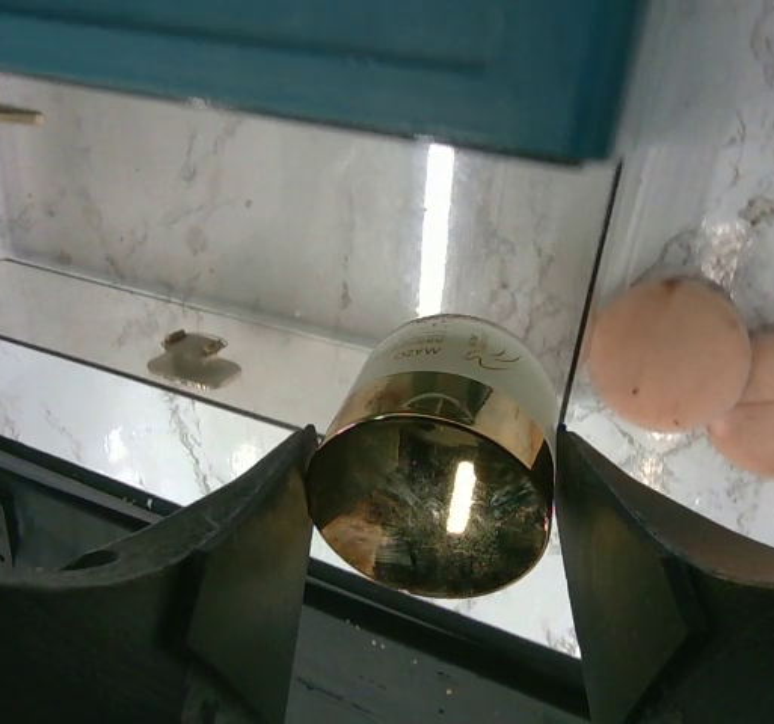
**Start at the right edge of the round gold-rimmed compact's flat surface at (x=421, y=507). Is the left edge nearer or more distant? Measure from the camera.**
More distant

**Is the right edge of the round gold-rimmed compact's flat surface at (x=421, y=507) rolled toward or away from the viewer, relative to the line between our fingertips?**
Toward the viewer

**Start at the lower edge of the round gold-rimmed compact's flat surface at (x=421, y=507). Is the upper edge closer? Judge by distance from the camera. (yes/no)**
Yes

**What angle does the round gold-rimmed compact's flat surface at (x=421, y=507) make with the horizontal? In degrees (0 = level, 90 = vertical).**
8 degrees

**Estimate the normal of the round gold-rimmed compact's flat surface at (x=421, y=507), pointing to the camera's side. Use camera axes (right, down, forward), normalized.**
x=-0.28, y=0.40, z=-0.87

